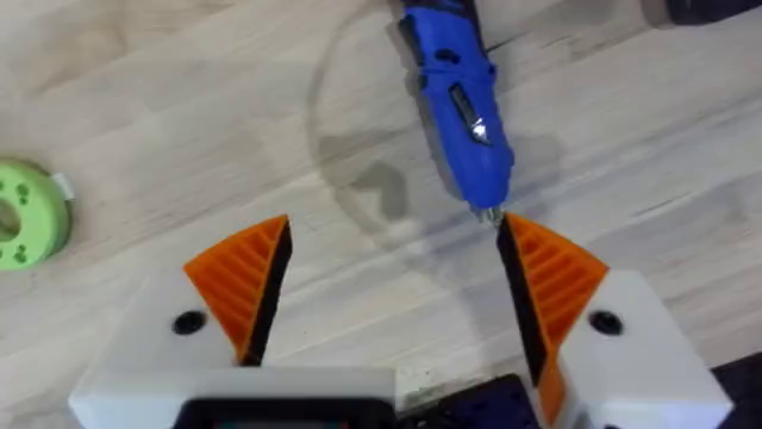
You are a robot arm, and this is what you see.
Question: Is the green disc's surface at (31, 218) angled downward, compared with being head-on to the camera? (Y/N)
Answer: Y

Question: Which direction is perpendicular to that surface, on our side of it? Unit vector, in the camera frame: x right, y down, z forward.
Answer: (-0.02, 0.26, -0.97)

